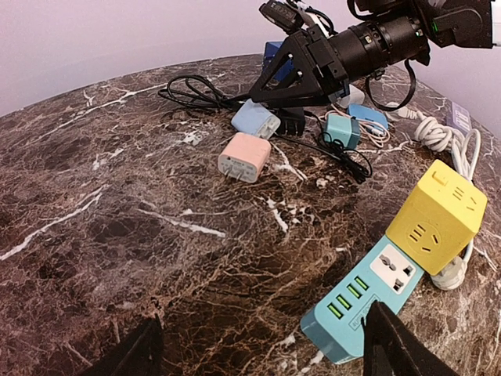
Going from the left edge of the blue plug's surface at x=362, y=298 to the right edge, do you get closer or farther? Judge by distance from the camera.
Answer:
Farther.
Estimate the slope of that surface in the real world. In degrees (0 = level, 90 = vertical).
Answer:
0 degrees.
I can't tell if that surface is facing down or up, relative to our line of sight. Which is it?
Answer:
Up.
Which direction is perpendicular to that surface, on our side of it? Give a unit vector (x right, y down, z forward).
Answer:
(0.10, -0.68, -0.73)
